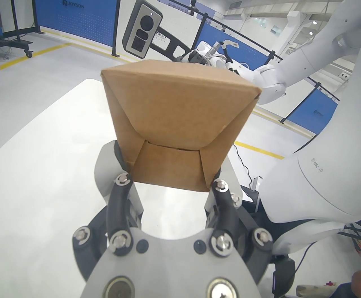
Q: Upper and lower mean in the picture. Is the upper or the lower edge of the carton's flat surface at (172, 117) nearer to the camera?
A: Upper
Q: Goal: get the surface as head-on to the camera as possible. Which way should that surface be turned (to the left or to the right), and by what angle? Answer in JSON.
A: {"turn": "right", "degrees": 7}
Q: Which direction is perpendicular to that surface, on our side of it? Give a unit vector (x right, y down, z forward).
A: x=-0.06, y=0.62, z=-0.78
